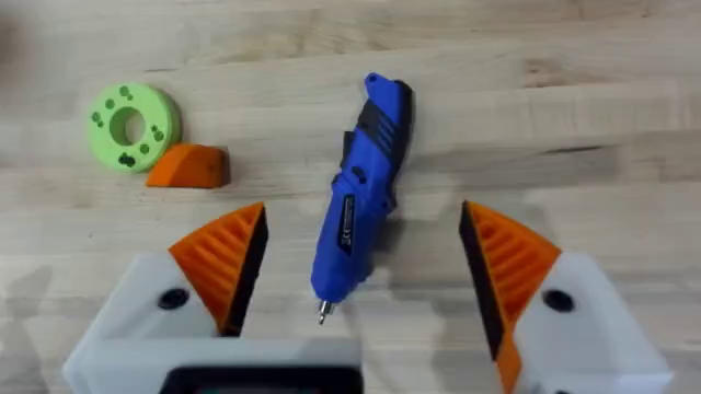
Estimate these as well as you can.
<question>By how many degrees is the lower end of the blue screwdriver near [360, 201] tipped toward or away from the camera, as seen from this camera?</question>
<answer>0°</answer>
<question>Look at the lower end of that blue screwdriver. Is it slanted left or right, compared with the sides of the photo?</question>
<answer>left</answer>
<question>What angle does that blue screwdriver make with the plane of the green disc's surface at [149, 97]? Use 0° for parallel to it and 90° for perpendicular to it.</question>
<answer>3°</answer>
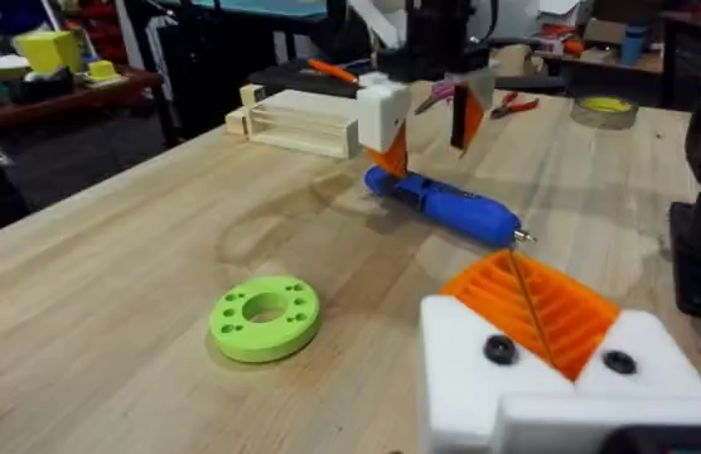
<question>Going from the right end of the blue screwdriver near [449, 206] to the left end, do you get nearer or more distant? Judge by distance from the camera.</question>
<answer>more distant</answer>
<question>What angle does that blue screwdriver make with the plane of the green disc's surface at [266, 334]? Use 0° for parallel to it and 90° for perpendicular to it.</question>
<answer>2°</answer>
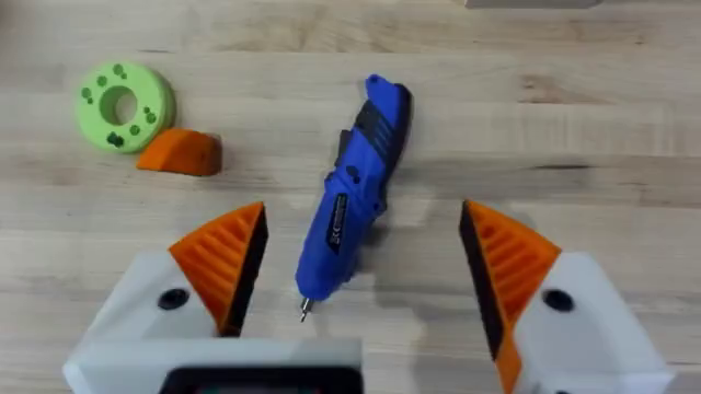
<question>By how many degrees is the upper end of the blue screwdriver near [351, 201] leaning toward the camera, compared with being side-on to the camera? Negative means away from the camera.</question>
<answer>-1</answer>
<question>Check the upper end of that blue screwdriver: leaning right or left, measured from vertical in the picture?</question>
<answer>right</answer>
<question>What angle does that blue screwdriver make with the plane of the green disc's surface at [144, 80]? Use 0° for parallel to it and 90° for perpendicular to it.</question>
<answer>3°</answer>
